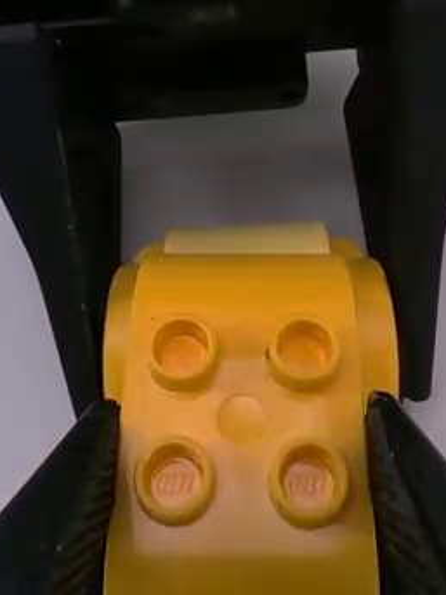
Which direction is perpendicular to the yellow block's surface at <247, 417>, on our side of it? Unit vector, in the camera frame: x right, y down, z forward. [-0.03, -0.40, -0.91]
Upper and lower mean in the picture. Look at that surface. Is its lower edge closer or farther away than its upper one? Closer
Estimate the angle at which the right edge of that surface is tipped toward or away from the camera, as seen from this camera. 0 degrees
